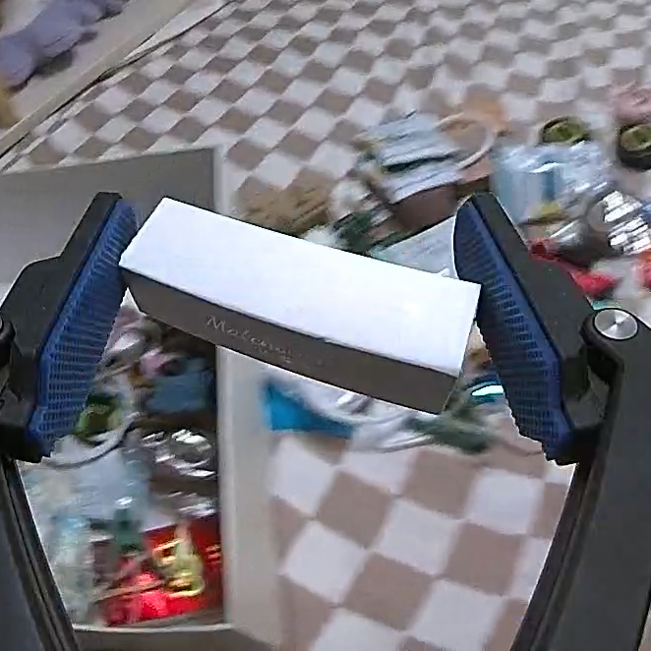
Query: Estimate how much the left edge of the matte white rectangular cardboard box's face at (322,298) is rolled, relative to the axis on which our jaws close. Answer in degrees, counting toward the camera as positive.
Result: -4
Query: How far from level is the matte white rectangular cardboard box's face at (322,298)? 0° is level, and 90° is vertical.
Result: 10 degrees.
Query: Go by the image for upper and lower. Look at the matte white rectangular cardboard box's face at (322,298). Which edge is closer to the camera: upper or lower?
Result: The lower edge.
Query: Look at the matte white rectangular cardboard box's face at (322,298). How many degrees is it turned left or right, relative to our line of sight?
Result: 3 degrees left.
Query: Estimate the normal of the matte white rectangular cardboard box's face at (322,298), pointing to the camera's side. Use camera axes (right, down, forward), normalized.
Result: [-0.03, -0.47, -0.88]
